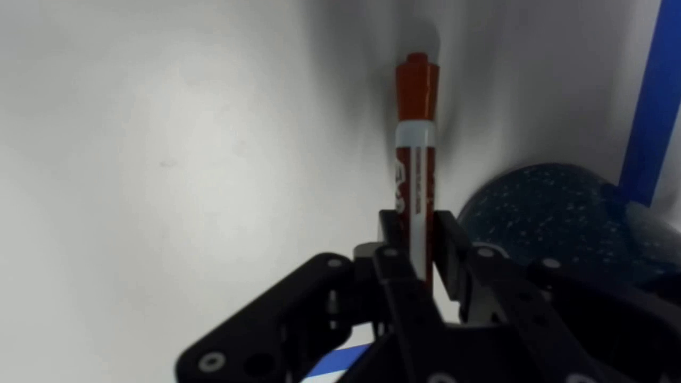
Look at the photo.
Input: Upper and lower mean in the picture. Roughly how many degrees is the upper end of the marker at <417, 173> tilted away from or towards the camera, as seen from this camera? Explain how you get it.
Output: Ends: upper <414, 53>; lower <419, 289>
Axis, lower to upper (right, down, forward): x=-0.02, y=-1.00, z=0.03
Result: away by 4°
